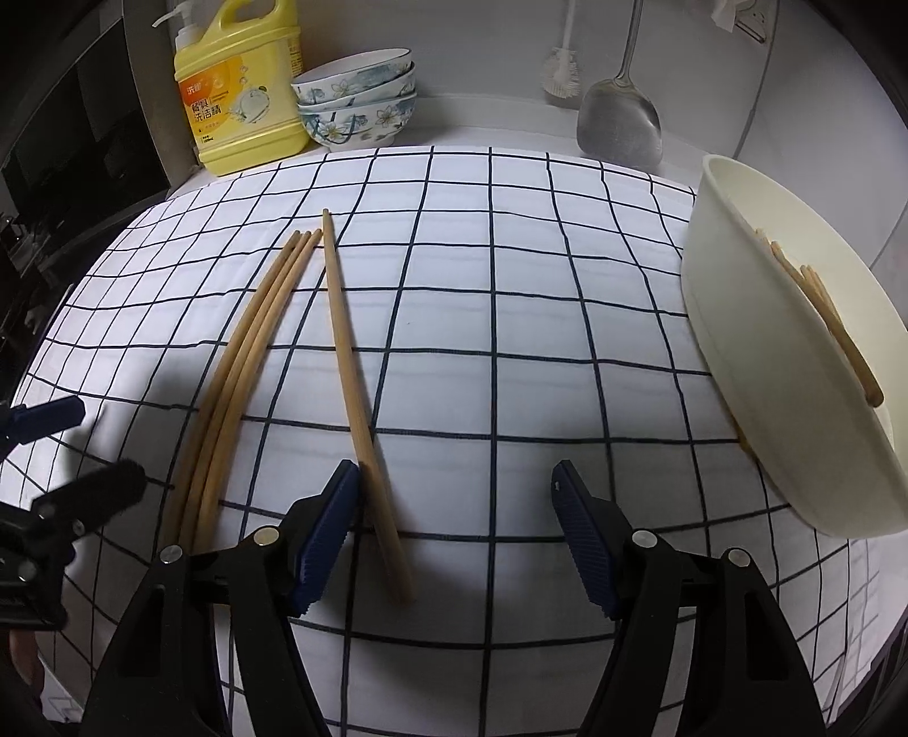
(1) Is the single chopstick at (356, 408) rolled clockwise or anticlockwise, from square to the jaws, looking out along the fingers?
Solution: anticlockwise
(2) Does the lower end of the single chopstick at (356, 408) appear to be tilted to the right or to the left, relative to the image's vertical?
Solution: to the right
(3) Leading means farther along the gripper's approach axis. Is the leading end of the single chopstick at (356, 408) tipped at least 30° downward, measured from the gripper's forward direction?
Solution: no
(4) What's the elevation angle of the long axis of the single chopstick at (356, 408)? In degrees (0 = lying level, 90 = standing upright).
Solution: 0°
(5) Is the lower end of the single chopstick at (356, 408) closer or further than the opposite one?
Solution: closer
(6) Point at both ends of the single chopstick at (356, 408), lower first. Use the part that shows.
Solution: (410, 602) and (326, 209)
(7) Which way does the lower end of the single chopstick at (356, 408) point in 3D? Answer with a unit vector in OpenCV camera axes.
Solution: x=0.32, y=0.79, z=-0.52
